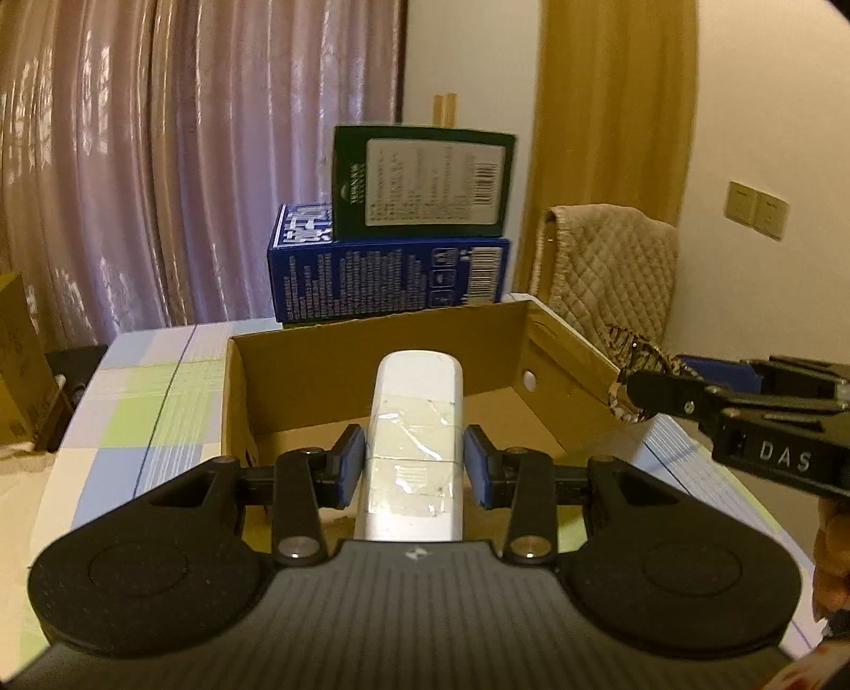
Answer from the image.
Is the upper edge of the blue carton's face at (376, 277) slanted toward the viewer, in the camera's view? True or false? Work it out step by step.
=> Normal (right, down, forward): x=0.28, y=0.52, z=-0.81
Result: true
